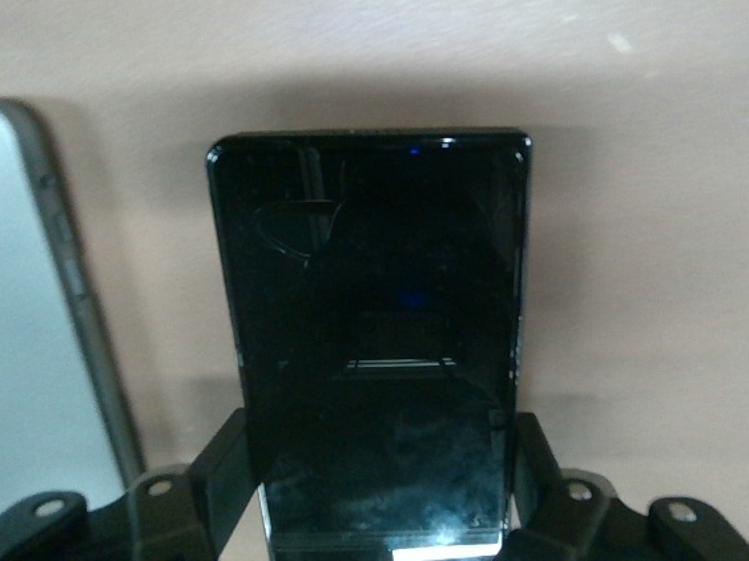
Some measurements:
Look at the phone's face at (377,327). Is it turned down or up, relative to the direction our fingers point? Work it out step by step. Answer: Normal (right, down, forward): [-0.09, 0.40, -0.91]
Fingers: [0.08, -0.19, 0.98]
Result: Down
